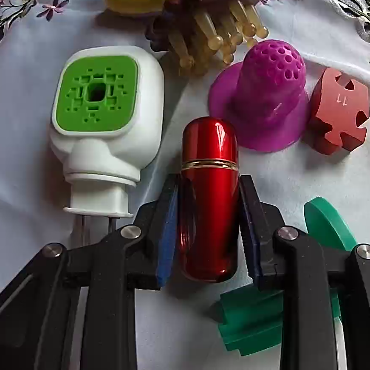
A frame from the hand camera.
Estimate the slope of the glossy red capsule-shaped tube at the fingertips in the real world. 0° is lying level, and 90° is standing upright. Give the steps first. Ends: upper x=212, y=116; lower x=207, y=282
Axis, lower to upper (right, down, forward): [0.05, -1.00, 0.05]
Up: [-0.08, -0.17, -0.98]
Result: 7 degrees
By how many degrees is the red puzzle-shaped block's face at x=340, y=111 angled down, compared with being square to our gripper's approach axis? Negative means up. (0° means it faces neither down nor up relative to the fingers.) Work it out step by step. Normal (right, down, forward): [-0.07, -0.18, -0.98]
Fingers: [0.08, -0.50, 0.86]
Result: -40
